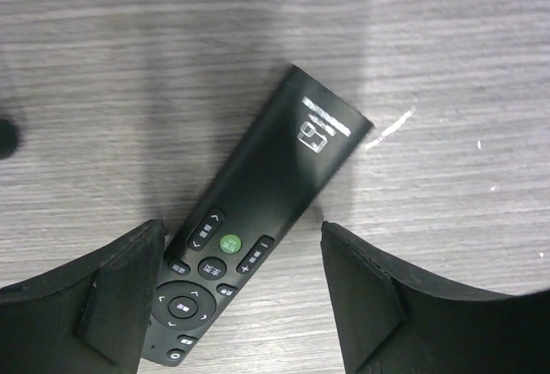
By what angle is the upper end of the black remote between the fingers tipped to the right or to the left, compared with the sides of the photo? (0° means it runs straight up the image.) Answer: 34 degrees to the right
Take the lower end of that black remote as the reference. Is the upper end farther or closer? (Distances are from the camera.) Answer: Closer
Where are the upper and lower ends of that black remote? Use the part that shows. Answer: <332, 90> and <147, 360>
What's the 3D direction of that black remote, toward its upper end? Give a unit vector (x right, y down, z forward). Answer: [0.55, -0.80, -0.24]
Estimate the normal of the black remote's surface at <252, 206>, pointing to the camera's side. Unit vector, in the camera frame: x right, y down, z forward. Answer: [0.11, 0.36, -0.93]
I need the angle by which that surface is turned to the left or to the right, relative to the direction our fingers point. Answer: 2 degrees to the right
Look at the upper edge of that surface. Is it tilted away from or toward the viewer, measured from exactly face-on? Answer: Toward the viewer
